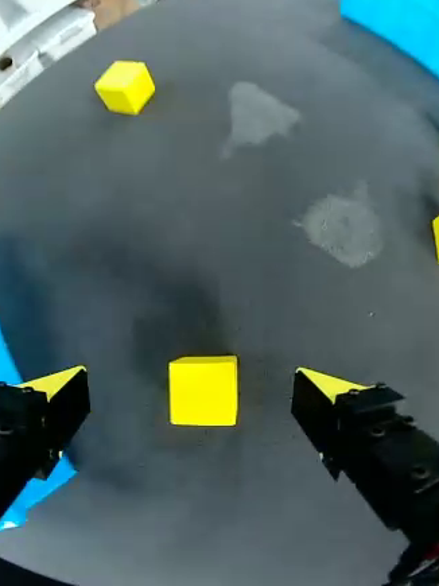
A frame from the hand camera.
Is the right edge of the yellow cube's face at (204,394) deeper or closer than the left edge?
Closer
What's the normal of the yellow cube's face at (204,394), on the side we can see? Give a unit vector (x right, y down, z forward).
(-0.08, -0.10, -0.99)
